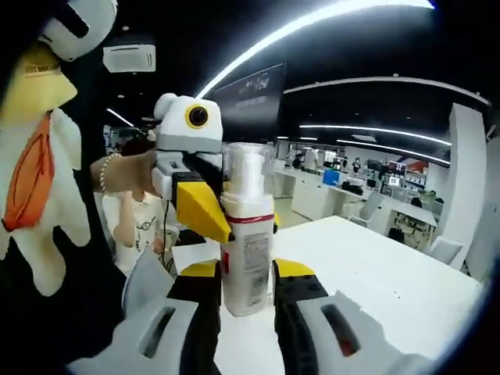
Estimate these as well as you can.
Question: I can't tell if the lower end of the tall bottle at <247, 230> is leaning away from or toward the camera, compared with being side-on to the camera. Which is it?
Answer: away

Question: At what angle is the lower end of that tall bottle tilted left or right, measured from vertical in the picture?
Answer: 1° left

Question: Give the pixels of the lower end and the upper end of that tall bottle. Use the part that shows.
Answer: <245, 316> and <249, 143>

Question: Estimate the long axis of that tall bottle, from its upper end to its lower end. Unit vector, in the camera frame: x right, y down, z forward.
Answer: [-0.02, 1.00, 0.09]

